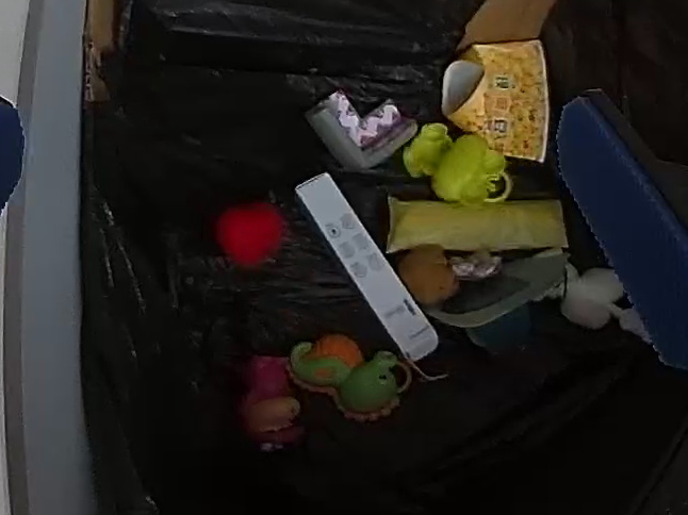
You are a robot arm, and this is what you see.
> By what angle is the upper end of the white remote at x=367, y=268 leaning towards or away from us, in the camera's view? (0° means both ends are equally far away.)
6 deg away
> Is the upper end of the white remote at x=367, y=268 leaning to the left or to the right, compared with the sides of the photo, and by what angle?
34 deg left
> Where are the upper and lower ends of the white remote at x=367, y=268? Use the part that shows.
x=309, y=178 and x=427, y=355
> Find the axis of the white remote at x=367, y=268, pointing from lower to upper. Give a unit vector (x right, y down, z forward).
(-0.52, -0.84, 0.13)
